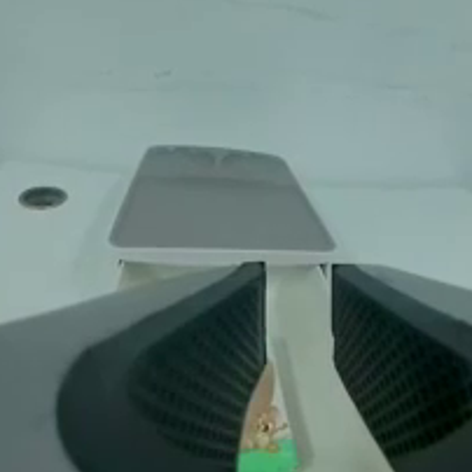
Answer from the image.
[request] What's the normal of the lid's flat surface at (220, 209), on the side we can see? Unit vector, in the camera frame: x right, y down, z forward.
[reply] [0.09, -0.83, -0.55]
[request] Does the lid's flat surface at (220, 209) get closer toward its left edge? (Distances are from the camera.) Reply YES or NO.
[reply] YES
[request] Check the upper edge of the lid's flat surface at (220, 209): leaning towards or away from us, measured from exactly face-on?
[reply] Away from us
